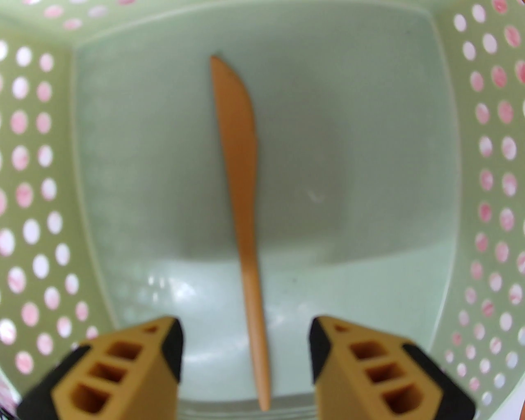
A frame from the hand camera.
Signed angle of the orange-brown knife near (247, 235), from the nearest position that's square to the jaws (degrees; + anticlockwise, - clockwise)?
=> 5
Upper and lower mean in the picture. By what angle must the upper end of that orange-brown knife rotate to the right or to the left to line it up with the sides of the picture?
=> turn it right by 6 degrees
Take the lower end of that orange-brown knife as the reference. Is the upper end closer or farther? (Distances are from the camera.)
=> closer
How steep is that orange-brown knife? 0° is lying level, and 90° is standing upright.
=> 0 degrees
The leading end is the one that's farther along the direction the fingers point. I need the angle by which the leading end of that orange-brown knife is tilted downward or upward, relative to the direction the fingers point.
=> up by 72 degrees
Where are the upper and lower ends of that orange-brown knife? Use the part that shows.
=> (229, 53) and (266, 410)
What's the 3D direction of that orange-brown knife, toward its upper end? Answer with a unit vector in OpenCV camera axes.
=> (-0.09, -0.97, -0.21)
